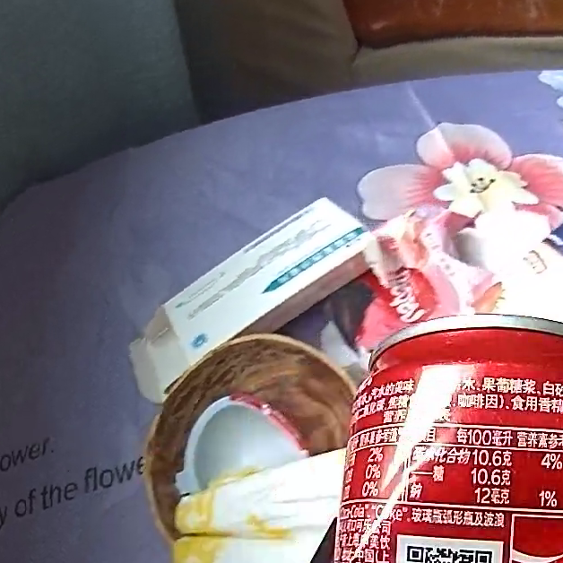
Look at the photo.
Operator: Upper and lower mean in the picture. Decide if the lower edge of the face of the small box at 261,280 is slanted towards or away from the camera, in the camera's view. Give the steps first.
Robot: Normal (right, down, forward): (-0.39, -0.71, -0.58)
Result: towards
